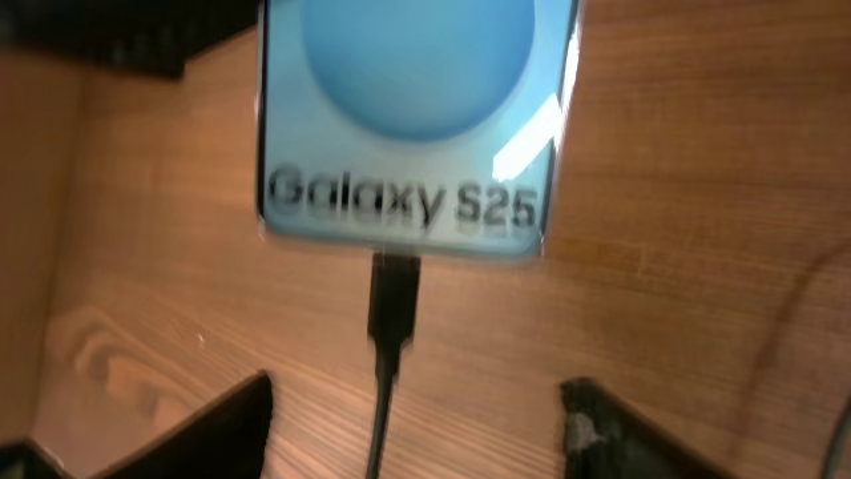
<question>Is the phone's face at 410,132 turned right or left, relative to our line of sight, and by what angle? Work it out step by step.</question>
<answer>Normal (right, down, forward): [-0.06, 0.15, -0.99]
Result: 5 deg left</answer>
